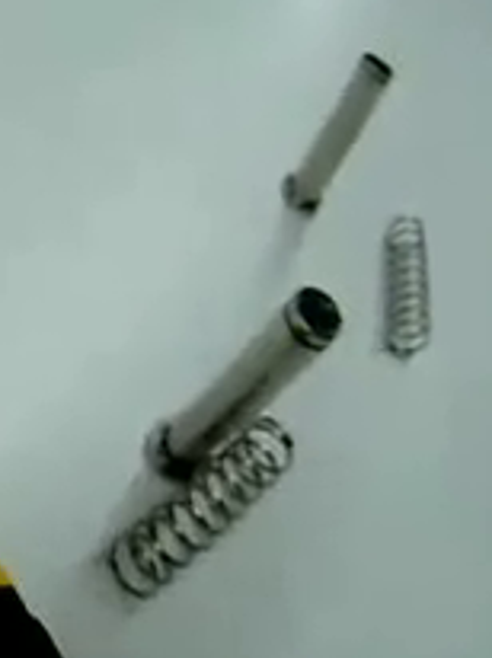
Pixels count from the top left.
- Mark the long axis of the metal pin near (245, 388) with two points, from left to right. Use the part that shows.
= (153, 468) and (331, 300)
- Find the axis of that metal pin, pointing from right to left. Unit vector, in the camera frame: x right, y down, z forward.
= x=-0.50, y=0.52, z=0.70
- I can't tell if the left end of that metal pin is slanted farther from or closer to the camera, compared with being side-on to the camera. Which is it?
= Farther from the camera.
